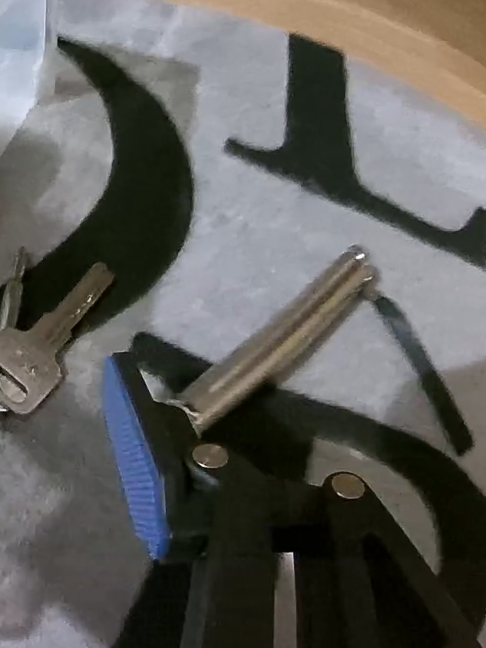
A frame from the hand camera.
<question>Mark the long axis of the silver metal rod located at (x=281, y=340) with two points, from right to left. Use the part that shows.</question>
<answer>(x=369, y=257) and (x=185, y=416)</answer>
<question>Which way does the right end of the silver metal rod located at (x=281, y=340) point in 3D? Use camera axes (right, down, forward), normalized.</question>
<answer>(0.69, -0.50, 0.53)</answer>
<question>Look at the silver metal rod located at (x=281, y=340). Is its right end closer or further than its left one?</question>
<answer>Further</answer>
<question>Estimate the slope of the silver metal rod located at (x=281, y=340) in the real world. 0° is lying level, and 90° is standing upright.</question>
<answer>2 degrees</answer>
